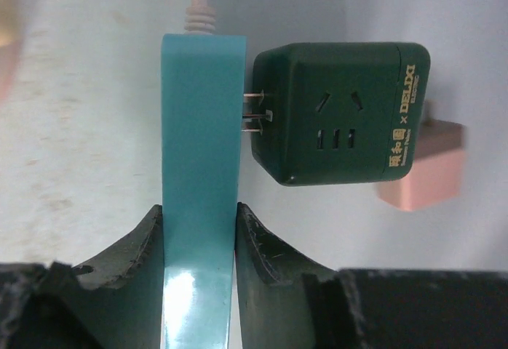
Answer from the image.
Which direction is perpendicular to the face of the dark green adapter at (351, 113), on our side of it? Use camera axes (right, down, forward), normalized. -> x=0.27, y=0.26, z=-0.93
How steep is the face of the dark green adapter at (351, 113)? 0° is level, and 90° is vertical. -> 4 degrees.
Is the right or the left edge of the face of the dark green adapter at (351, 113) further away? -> The right edge.
